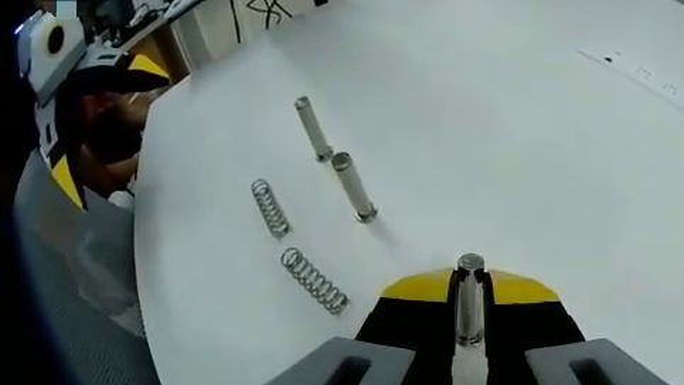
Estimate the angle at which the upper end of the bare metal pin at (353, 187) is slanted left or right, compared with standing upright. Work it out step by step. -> Ends: upper (338, 153); lower (370, 221)
Axis, lower to upper (right, down, forward): [-0.31, -0.56, -0.77]
Up: [-0.30, -0.56, -0.77]
Result: 0 degrees
